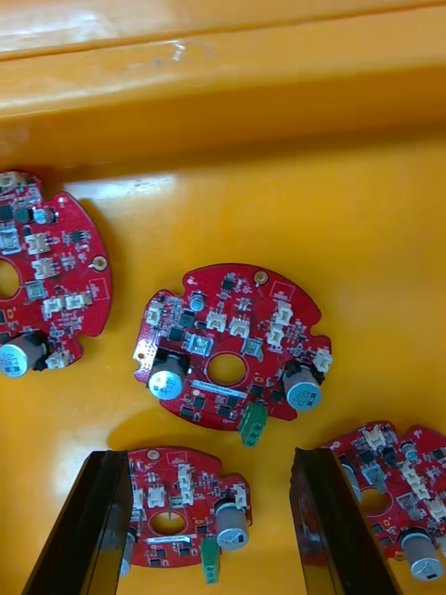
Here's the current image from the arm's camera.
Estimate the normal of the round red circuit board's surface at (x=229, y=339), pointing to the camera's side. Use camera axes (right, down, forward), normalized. x=0.00, y=0.37, z=-0.93
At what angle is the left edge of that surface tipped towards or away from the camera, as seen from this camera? 1 deg towards the camera.
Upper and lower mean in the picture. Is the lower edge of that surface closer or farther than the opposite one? Farther.
